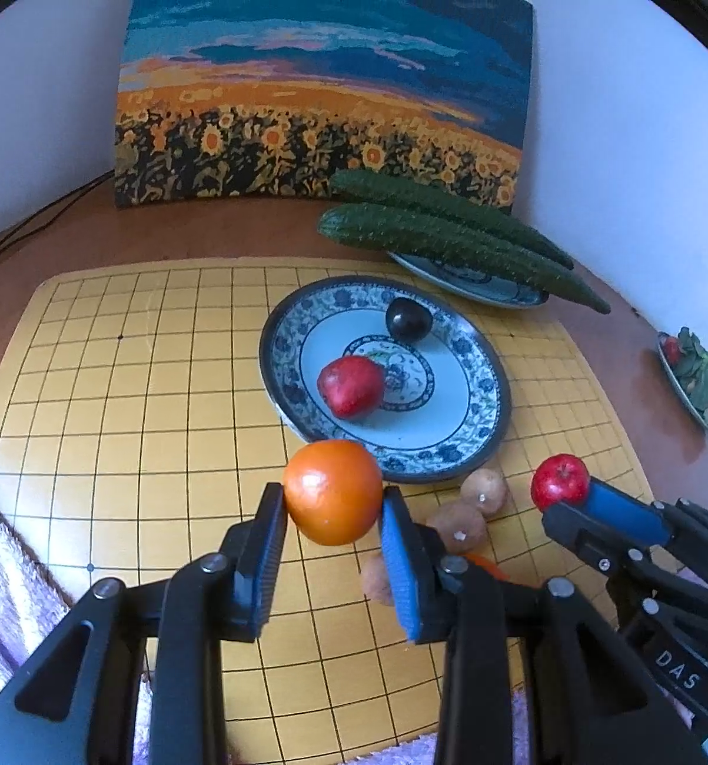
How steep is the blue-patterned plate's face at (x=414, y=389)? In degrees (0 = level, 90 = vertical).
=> 1 degree
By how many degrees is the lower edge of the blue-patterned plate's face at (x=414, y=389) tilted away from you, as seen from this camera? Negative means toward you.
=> -39
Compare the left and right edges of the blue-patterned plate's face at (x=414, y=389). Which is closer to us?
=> Left
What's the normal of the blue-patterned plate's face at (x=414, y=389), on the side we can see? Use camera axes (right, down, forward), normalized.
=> x=0.23, y=-0.61, z=-0.76
